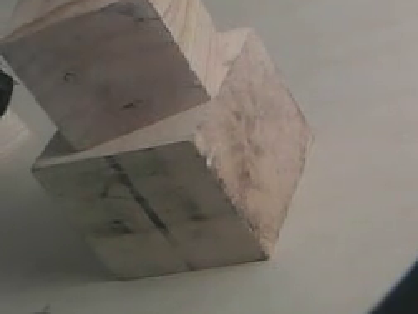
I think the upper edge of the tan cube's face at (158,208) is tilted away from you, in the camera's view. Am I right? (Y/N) N
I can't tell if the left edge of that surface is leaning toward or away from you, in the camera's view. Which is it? away
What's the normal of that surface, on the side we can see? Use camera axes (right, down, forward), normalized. [-0.33, 0.70, -0.64]
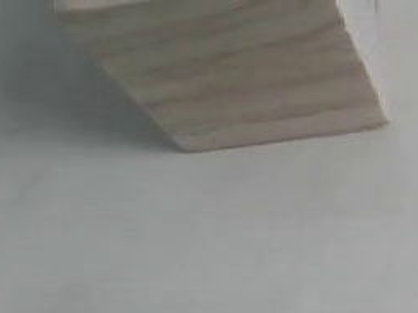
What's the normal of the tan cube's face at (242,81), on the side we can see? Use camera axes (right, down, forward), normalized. [-0.05, 0.90, -0.44]
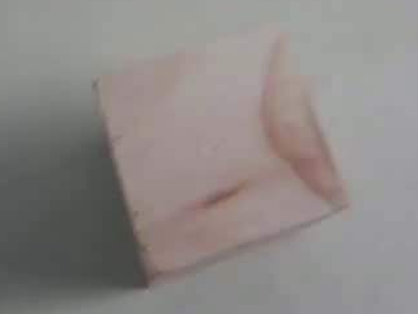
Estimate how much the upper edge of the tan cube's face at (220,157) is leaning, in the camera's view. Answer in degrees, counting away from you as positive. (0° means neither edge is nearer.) 12
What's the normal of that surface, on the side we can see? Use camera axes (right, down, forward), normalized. [0.07, -0.21, -0.97]
